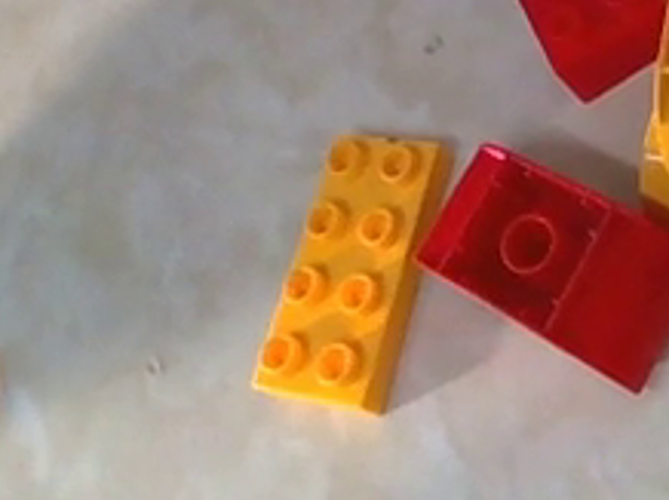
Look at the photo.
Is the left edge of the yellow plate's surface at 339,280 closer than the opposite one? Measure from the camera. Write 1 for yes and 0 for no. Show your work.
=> Normal (right, down, forward): [-0.50, -0.33, -0.80]
Result: 0
